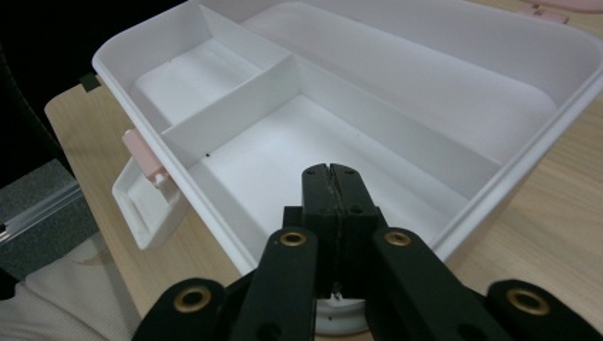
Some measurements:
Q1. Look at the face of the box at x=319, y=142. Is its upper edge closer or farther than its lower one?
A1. farther

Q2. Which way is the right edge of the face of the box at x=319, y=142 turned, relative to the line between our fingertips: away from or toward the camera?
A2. toward the camera

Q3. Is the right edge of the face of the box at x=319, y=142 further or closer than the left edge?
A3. closer

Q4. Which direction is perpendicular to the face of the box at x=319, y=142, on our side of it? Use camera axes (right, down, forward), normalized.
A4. [-0.17, -0.60, -0.78]

